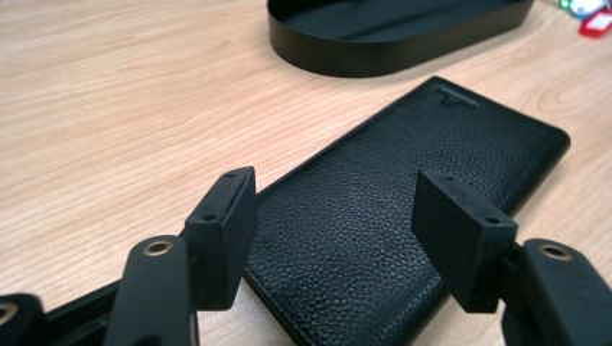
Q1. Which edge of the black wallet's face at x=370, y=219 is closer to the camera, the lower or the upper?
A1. the lower edge

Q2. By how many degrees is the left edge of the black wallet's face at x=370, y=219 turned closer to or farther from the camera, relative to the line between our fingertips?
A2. 2 degrees farther from the camera

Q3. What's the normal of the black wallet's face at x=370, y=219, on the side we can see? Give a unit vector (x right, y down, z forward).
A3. (-0.03, -0.67, -0.74)

